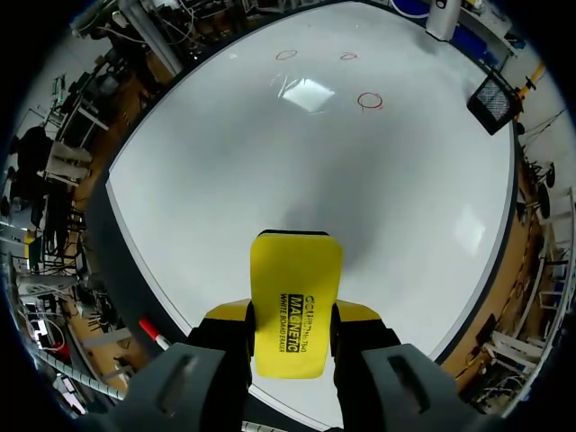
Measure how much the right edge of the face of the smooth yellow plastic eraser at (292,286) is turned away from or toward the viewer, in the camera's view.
away by 1°
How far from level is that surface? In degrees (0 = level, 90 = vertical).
8°
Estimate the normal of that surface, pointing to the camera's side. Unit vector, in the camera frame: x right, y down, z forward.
x=0.00, y=-0.12, z=-0.99
